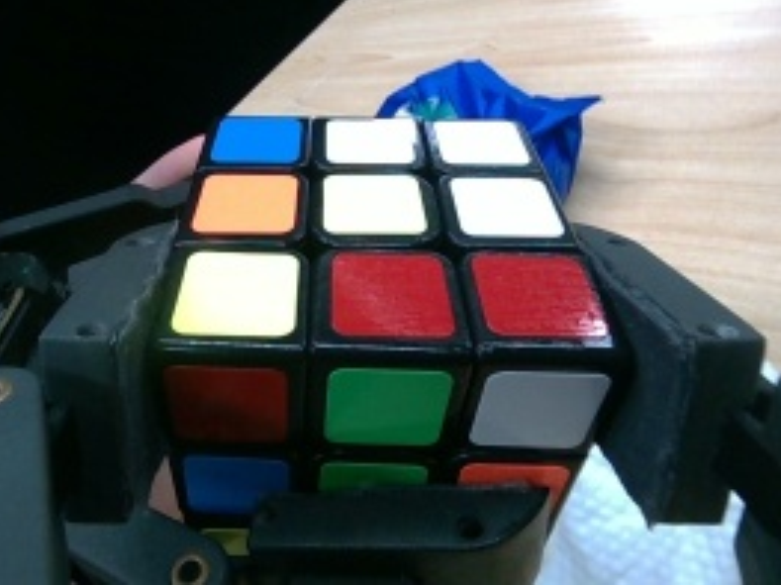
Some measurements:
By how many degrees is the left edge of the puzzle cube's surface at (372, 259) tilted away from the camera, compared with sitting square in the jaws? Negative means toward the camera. -1
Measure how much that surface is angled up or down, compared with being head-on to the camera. Up by 48°
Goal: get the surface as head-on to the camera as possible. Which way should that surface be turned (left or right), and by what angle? Turn it left by 7°
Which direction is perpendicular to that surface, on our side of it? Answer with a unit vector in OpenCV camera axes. [0.11, -0.70, -0.70]
